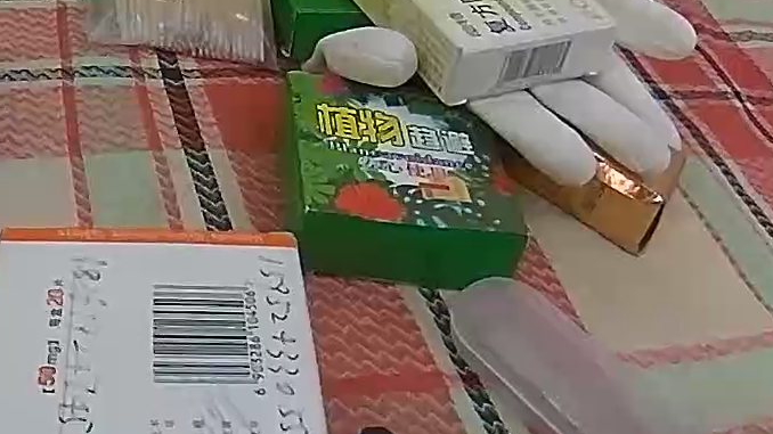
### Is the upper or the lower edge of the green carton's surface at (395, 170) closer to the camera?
Lower.

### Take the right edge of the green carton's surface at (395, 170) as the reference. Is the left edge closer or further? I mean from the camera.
Closer.

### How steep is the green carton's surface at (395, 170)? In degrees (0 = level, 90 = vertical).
2 degrees.

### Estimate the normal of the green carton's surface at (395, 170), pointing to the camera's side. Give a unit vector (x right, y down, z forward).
[0.28, -0.73, -0.62]

